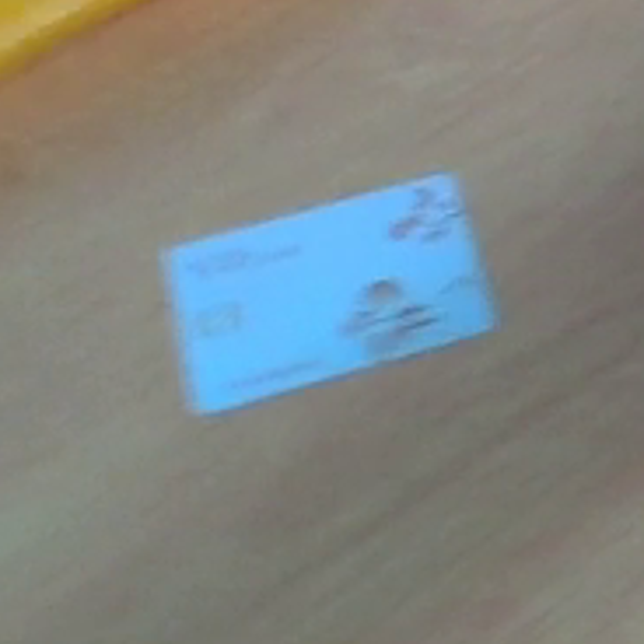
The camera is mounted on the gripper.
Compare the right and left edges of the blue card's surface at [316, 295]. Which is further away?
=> Left.
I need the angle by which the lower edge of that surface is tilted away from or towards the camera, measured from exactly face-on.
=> Towards by 24°.
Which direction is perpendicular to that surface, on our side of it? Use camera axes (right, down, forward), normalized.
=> (-0.22, -0.39, -0.90)
